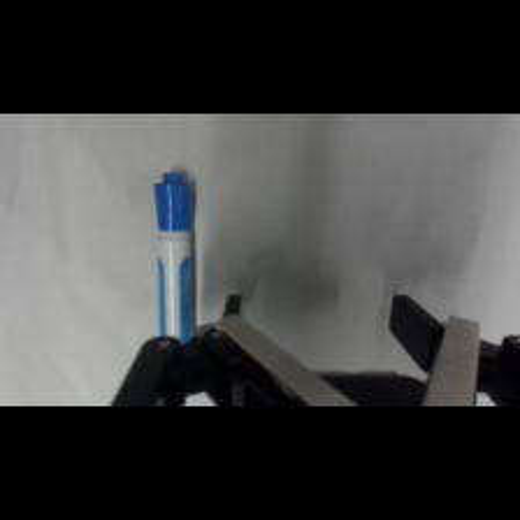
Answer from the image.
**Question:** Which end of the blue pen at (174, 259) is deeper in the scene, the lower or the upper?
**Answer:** the lower end

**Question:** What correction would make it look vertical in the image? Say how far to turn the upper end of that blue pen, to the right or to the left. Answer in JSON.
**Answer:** {"turn": "right", "degrees": 1}

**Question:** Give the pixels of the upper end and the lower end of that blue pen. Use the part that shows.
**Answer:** (172, 174) and (176, 343)

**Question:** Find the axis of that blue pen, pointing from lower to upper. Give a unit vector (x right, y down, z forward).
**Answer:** (0.05, -0.98, -0.22)

